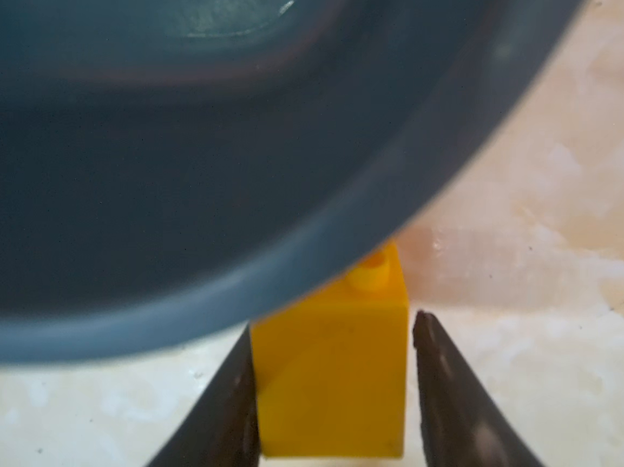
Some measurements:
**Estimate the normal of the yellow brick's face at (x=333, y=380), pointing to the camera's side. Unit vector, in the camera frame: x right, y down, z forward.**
(-0.08, 0.46, -0.88)

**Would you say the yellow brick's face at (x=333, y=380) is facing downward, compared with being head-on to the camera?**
yes

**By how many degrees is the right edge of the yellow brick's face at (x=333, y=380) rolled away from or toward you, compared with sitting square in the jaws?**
toward me by 1°

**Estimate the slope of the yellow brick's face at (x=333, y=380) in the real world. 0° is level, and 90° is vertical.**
3°

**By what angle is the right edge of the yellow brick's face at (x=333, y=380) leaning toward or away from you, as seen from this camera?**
toward me by 2°

